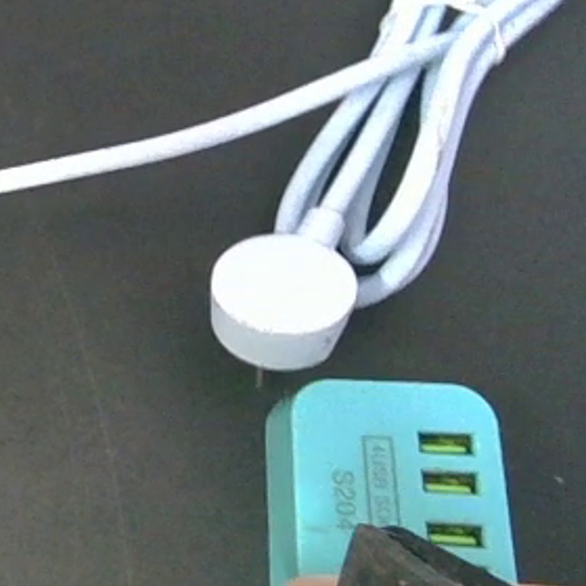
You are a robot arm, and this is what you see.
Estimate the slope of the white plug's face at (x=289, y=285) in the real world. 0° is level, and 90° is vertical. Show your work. Normal (right, down, forward): (0.08, -0.39, -0.92)
Up: (0.22, -0.30, -0.93)
Result: 9 deg
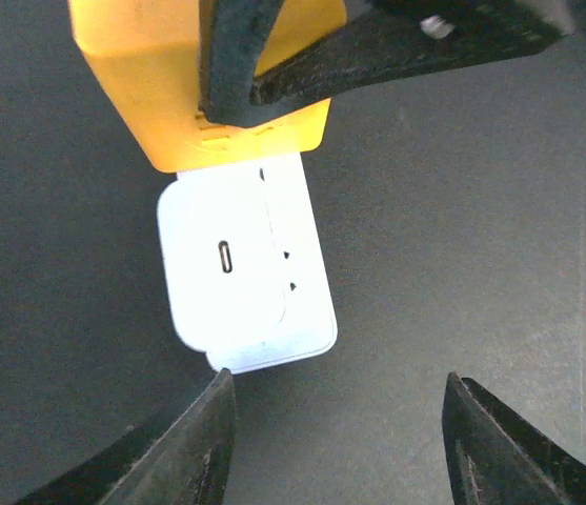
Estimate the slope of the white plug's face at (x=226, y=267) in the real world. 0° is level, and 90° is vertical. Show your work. Normal (right, down, forward): (0.06, -0.14, -0.99)
Up: (0.00, -0.19, -0.98)
Result: 5 deg
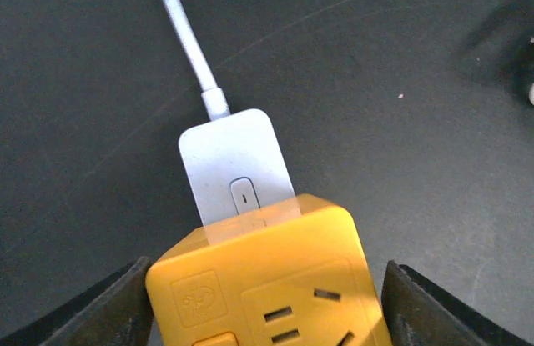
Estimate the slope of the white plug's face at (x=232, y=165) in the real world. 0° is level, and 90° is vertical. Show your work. Normal (right, down, forward): (-0.02, -0.04, -1.00)
Up: (-0.03, -0.03, -1.00)
Result: 1 deg
